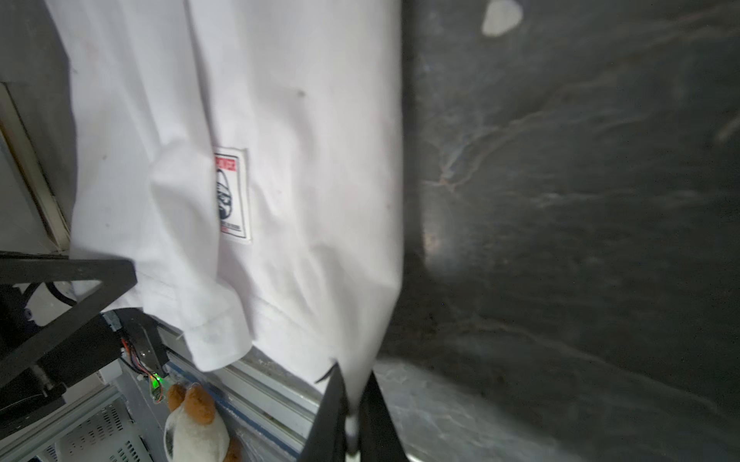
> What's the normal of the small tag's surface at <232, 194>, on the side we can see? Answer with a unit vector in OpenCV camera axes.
[-0.43, 0.33, -0.84]
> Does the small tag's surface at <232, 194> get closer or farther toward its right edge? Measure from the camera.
Closer
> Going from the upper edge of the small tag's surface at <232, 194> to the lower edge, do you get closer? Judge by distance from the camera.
No
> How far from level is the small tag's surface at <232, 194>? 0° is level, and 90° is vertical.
2 degrees
